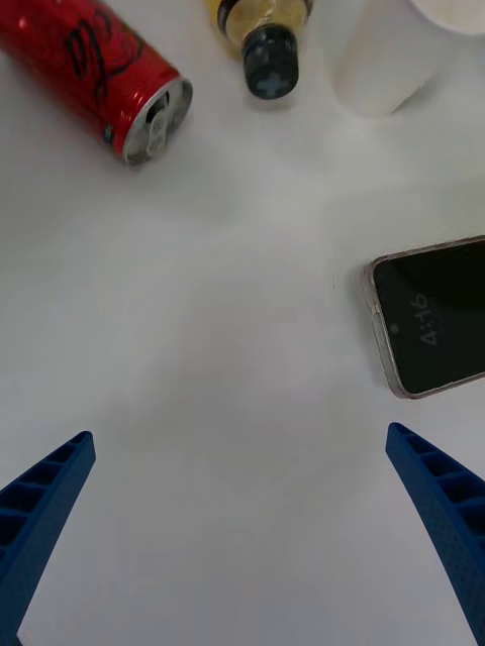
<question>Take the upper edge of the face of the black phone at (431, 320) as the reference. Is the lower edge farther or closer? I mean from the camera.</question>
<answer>closer</answer>
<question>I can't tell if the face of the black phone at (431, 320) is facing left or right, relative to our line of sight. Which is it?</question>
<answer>right</answer>
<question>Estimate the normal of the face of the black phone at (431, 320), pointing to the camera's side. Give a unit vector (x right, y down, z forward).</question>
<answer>(0.26, -0.13, -0.96)</answer>
